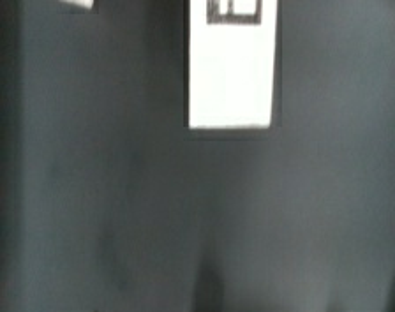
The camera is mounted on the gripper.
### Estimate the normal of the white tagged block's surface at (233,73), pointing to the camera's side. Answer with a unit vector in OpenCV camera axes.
x=0.03, y=0.20, z=-0.98

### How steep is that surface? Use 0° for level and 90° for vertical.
0°

